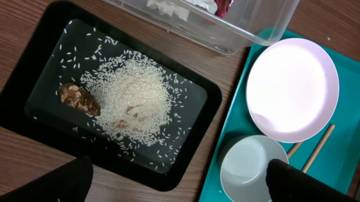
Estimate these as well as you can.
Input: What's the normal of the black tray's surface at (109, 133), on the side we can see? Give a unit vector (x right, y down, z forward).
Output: x=0.17, y=0.09, z=-0.98
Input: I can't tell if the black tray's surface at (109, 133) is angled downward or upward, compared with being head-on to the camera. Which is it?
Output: down
